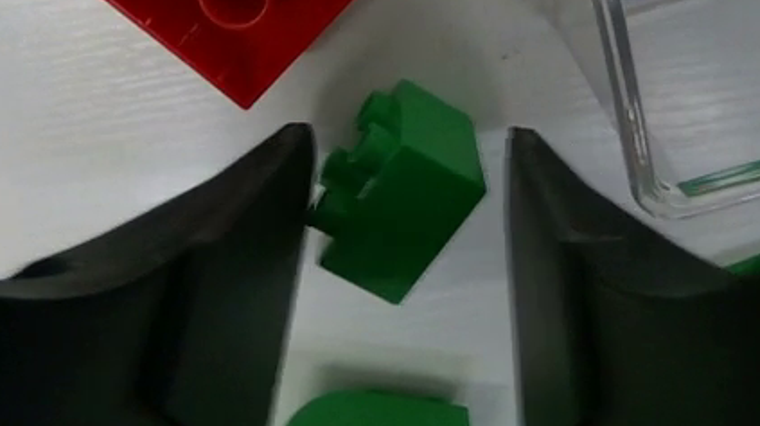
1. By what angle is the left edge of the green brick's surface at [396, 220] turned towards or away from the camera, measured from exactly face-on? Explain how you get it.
Normal (right, down, forward): (-0.04, 0.55, -0.84)
Result: away by 2 deg
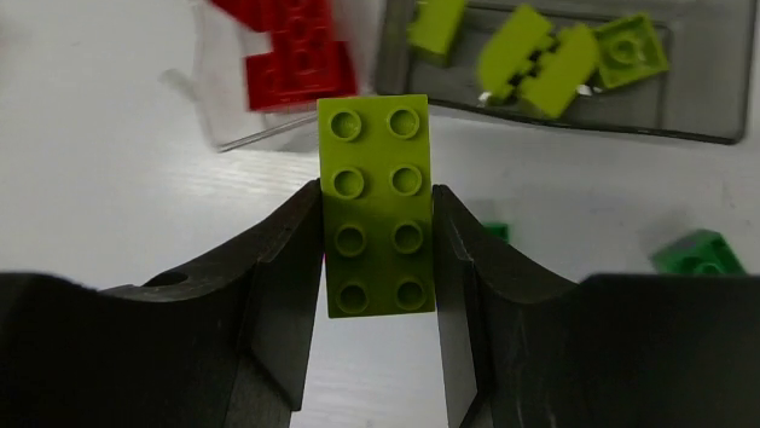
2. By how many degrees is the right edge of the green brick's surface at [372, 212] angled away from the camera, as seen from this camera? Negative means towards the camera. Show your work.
Normal (right, down, forward): (-0.02, 0.16, -0.99)
Result: -2
